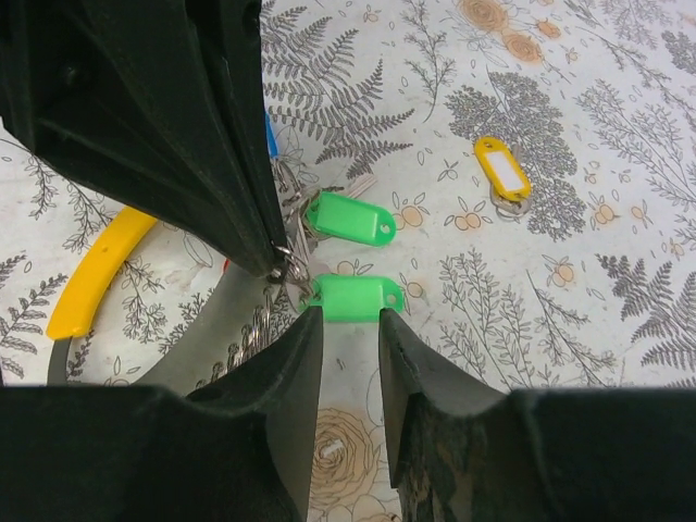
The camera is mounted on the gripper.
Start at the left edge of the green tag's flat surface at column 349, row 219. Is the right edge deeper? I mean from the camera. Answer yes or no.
yes
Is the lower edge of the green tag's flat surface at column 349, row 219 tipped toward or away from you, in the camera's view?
toward
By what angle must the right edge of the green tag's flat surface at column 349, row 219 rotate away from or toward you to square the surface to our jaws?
turn it 12 degrees toward me
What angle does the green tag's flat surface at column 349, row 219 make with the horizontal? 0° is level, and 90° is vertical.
4 degrees
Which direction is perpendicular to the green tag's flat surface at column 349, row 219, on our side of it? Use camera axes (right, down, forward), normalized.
(0.19, -0.34, -0.92)
